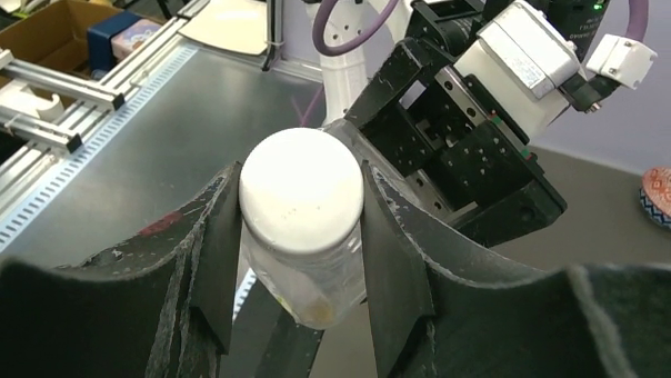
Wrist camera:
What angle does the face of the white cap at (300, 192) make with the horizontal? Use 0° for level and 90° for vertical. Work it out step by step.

Normal (right, down, forward): x=0.06, y=-0.31, z=-0.95
Up: x=0.10, y=-0.58, z=-0.81
Result: 18 degrees

